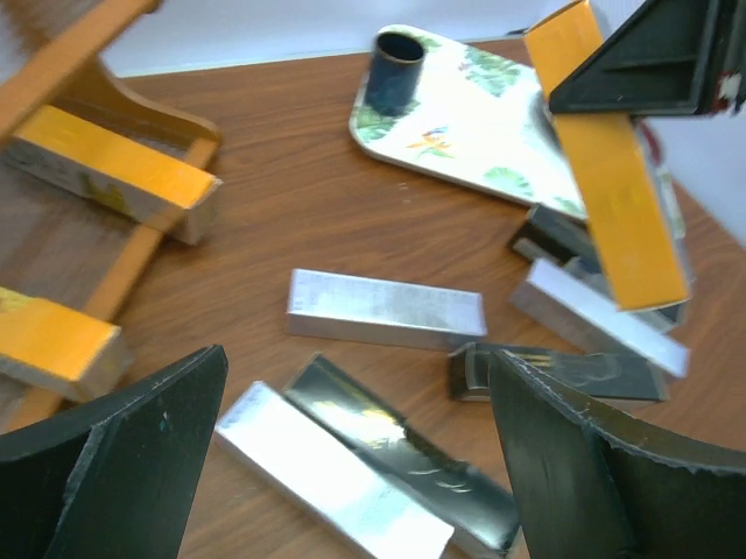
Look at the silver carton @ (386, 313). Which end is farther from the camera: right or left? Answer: the right end
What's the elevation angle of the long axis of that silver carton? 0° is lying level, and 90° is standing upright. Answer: 0 degrees
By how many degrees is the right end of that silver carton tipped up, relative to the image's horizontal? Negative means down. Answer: -8
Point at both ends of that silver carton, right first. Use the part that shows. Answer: (486, 327) and (288, 300)
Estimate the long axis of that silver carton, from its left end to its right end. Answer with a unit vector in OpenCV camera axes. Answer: [0.97, 0.15, 0.18]
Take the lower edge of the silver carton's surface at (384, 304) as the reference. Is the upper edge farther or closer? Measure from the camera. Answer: farther
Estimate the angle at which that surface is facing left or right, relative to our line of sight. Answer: 17 degrees right
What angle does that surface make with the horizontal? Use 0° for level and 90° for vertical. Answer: 0 degrees
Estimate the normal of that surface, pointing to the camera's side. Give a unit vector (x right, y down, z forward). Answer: [0.24, -0.53, -0.82]
